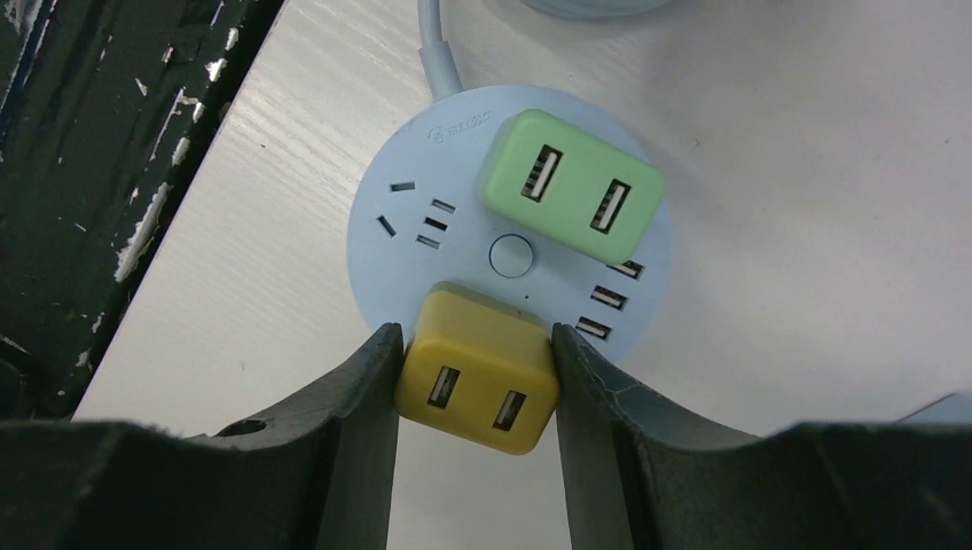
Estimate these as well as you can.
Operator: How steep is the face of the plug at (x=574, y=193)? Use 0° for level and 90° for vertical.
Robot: 1°
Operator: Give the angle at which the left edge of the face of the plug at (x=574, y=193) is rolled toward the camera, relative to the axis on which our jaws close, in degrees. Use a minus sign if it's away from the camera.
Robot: 0
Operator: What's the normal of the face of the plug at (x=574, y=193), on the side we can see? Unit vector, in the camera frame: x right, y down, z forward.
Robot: x=0.01, y=0.25, z=-0.97
